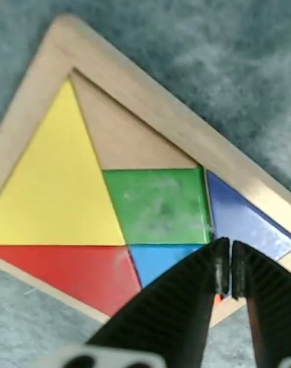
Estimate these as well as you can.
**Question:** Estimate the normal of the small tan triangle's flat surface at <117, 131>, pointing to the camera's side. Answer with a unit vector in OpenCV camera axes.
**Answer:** [-0.28, 0.58, -0.76]

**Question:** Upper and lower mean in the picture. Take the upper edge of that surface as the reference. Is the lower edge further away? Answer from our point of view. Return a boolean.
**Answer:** true

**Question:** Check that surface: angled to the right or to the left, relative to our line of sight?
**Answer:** left

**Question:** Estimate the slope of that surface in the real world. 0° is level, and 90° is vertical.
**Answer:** 3 degrees

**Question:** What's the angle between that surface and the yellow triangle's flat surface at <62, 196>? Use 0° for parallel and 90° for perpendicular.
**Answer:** 7 degrees

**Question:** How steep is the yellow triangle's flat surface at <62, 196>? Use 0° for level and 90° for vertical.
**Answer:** 7 degrees

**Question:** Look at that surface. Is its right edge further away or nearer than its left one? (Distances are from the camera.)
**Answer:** nearer

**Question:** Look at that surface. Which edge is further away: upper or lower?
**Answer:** lower

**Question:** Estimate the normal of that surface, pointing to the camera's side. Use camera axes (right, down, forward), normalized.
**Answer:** [-0.21, 0.52, -0.83]

